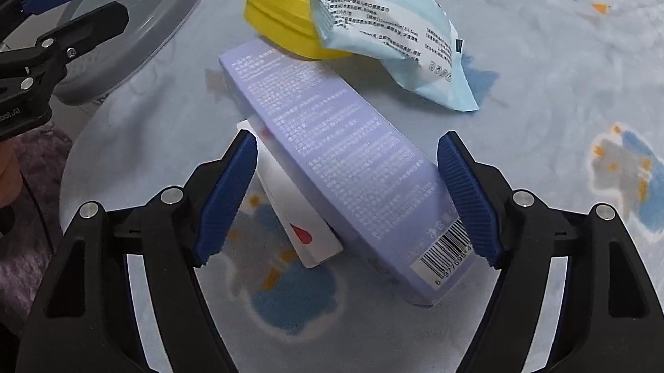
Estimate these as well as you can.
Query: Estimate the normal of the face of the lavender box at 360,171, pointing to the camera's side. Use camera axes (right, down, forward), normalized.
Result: x=0.02, y=-0.34, z=-0.94
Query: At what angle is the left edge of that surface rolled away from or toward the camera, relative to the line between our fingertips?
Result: 4° toward the camera
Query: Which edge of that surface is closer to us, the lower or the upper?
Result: The lower edge
